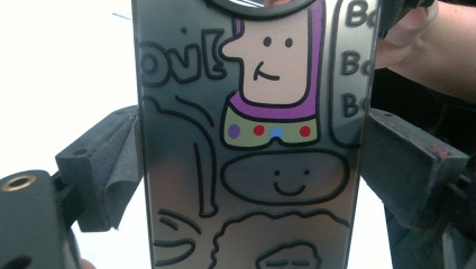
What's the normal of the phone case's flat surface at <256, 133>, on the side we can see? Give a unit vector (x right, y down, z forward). (0.05, 0.21, -0.98)
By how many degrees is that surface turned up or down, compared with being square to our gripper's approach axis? Up by 5 deg
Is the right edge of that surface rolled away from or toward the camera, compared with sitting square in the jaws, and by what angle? Away from the camera by 3 deg
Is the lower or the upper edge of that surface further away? The lower edge
